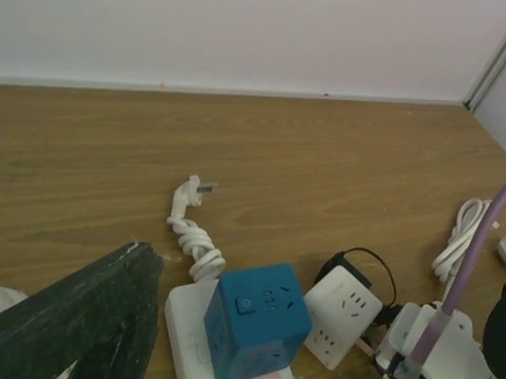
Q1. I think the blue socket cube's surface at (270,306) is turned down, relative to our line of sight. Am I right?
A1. No.

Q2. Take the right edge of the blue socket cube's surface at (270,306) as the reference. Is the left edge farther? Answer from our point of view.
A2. No.

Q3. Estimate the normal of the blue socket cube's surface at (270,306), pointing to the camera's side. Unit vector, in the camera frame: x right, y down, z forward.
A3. [0.25, -0.65, -0.72]

